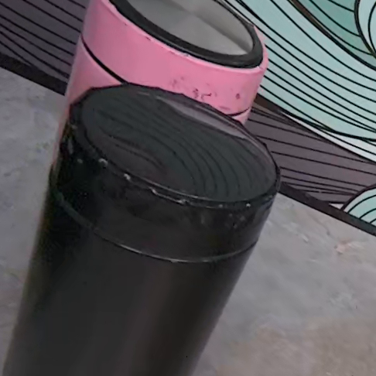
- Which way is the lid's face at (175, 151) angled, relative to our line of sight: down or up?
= up
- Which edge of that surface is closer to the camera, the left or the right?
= the left edge
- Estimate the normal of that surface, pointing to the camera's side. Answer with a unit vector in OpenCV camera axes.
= [0.28, -0.71, -0.65]
